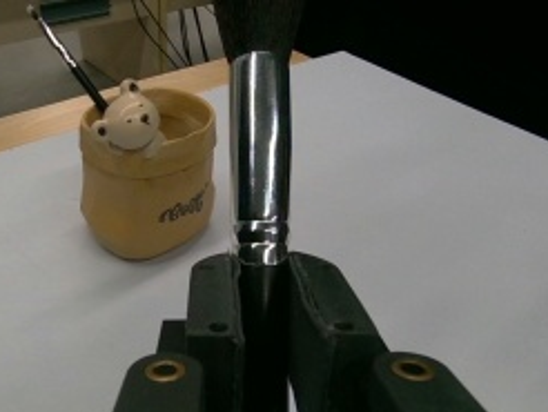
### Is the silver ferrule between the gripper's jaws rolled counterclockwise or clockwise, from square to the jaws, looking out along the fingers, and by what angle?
0 degrees

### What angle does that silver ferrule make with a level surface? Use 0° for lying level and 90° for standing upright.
45 degrees

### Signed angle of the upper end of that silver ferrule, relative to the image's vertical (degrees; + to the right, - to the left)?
0

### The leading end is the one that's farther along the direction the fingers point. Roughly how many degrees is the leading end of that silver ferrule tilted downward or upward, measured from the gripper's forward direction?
upward by 71 degrees

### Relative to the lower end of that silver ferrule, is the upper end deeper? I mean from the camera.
yep

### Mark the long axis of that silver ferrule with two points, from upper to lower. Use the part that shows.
(259, 51) and (259, 263)

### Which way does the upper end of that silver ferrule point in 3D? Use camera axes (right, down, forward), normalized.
[-0.01, -0.99, 0.15]

